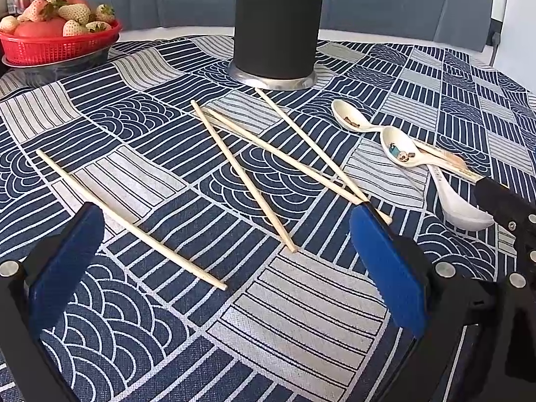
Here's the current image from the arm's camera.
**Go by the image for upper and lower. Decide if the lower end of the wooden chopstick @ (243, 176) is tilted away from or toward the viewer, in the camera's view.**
Toward.

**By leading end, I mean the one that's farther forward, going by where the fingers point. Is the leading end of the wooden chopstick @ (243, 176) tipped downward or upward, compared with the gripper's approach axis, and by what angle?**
Up by 16°.

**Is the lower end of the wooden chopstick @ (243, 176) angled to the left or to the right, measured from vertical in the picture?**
Right.

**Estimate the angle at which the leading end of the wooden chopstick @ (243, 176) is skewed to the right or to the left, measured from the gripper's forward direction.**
Left by 23°.

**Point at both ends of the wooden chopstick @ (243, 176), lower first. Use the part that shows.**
(296, 251) and (191, 100)

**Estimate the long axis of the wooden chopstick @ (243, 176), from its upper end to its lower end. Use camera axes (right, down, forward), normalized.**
[0.48, 0.66, -0.57]

